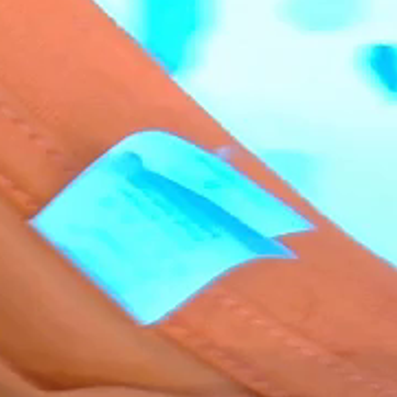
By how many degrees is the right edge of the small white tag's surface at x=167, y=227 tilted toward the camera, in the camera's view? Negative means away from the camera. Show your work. Normal (right, down, forward): (0.48, -0.02, -0.88)
Result: -27
